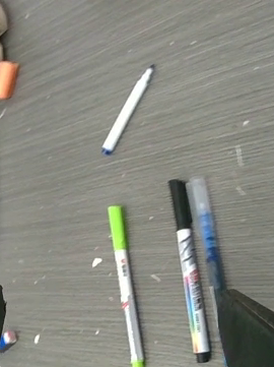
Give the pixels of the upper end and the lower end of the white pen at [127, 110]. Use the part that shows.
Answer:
[153, 64] and [104, 154]
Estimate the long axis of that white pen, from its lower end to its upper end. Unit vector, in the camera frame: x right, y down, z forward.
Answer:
[0.50, -0.86, -0.06]
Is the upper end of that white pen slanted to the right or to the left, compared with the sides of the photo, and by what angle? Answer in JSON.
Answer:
{"direction": "right", "degrees": 29}
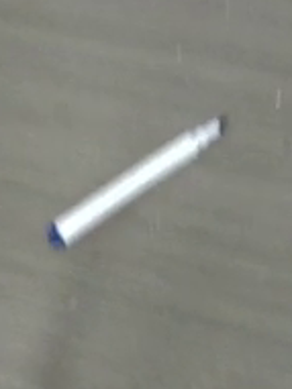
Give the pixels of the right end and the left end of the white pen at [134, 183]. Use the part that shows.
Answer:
[226, 120] and [49, 241]
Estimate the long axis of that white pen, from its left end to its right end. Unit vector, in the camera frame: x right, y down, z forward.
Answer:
[0.80, -0.55, 0.25]
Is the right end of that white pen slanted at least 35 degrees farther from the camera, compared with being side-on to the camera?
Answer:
no
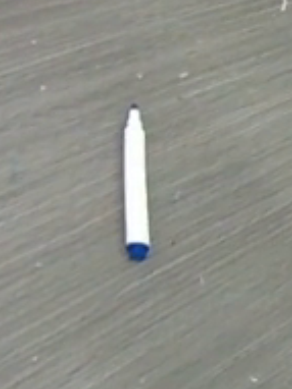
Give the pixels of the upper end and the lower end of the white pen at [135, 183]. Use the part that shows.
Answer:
[132, 104] and [137, 259]
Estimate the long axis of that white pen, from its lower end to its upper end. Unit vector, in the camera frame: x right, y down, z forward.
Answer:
[0.01, -0.80, 0.59]
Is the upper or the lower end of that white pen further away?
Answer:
the upper end
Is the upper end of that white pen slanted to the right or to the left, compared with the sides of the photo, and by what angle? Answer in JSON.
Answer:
{"direction": "left", "degrees": 2}
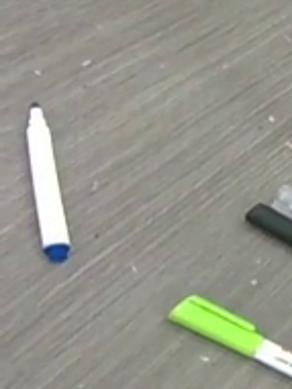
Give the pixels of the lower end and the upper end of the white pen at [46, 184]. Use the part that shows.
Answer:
[58, 262] and [33, 104]
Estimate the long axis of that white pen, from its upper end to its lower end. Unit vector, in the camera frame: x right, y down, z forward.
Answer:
[0.14, 0.81, -0.57]
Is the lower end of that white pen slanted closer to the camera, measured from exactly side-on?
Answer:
yes
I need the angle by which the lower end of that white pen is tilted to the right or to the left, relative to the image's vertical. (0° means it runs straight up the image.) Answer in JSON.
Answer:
{"direction": "right", "degrees": 9}
